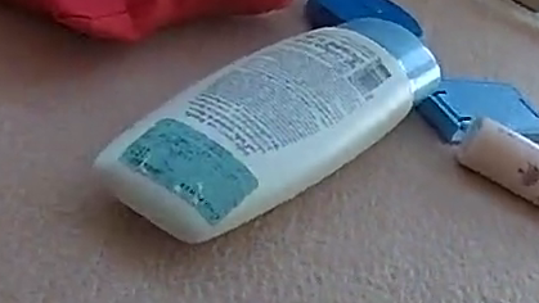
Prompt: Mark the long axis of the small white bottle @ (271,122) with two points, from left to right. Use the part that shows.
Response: (127,219) and (421,35)

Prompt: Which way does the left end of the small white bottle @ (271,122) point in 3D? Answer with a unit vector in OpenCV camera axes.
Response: [-0.56, 0.40, -0.73]

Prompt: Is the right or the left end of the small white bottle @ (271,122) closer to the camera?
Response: The left end.

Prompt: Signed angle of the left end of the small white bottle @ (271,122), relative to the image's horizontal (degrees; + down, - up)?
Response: 32

